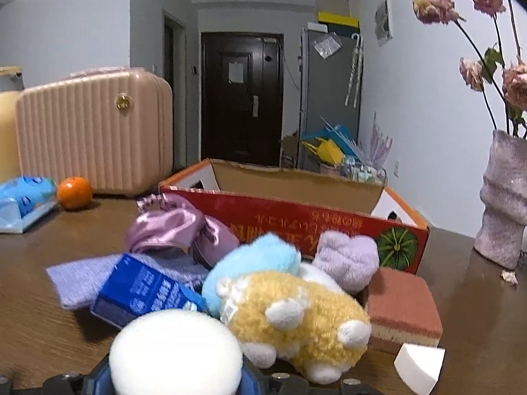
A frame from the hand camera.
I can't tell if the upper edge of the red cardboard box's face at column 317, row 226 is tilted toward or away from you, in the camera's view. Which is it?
toward
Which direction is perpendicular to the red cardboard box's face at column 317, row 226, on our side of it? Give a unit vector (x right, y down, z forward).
(-0.11, 0.27, -0.96)
